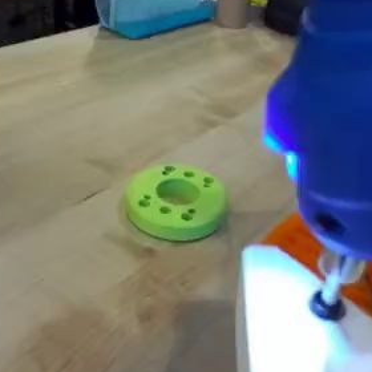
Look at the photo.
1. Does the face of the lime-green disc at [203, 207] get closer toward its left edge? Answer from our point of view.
yes
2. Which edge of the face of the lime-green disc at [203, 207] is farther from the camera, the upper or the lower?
the upper edge
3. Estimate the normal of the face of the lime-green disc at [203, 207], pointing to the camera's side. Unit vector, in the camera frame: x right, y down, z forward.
[0.07, -0.78, -0.62]
